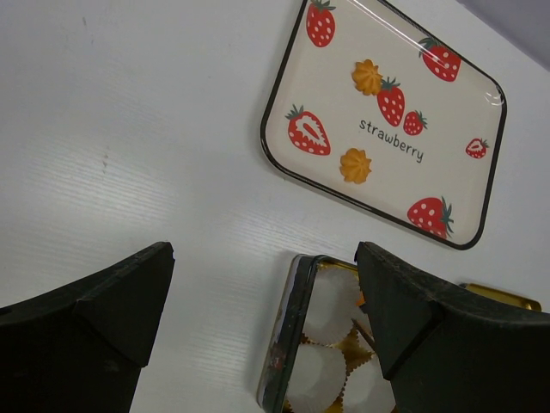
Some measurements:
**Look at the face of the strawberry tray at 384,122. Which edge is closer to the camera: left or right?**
Left.

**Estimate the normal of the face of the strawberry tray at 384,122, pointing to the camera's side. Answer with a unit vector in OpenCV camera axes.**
x=0.37, y=-0.06, z=-0.93

